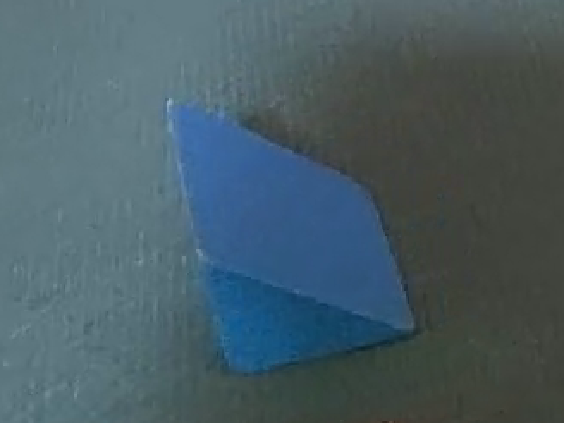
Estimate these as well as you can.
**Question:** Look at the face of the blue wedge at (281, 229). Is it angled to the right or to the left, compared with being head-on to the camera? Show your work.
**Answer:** Normal (right, down, forward): [0.63, -0.61, -0.49]
Result: Right

